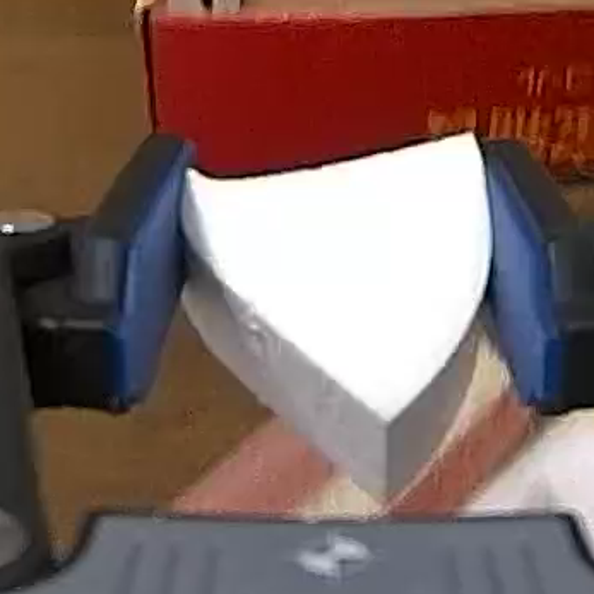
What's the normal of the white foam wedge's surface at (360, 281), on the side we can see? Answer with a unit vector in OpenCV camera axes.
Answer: (-0.04, -0.51, -0.86)
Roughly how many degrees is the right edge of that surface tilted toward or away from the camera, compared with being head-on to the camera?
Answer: 0 degrees
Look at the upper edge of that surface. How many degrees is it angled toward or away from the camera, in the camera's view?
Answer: 32 degrees away from the camera
